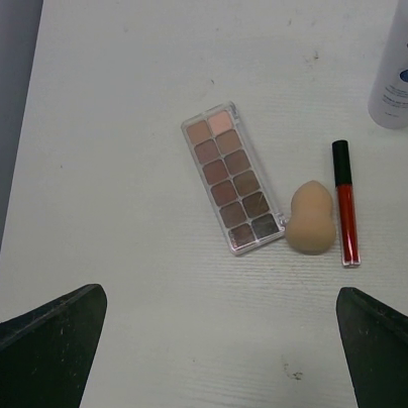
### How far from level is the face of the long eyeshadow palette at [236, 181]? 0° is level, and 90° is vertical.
1 deg

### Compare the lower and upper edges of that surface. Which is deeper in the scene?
Upper

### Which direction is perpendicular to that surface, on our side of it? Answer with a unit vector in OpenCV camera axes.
(-0.26, -0.28, -0.93)

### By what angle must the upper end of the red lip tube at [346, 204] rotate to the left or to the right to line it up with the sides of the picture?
Turn it right by 6 deg

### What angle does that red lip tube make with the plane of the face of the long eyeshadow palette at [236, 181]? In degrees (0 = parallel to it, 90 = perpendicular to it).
2 deg

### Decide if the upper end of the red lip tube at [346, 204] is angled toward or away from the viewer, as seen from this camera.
Away

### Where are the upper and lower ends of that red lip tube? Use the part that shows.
[339, 140] and [352, 267]

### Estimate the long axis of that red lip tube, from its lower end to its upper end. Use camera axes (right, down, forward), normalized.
(-0.04, -0.97, 0.26)

